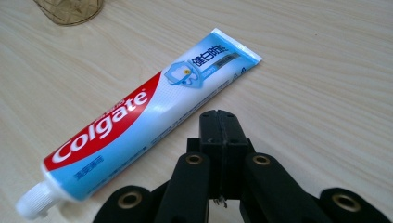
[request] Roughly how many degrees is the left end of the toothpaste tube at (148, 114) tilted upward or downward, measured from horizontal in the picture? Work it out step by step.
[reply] Ends: left (22, 215); right (245, 36)
Result: 39 deg downward
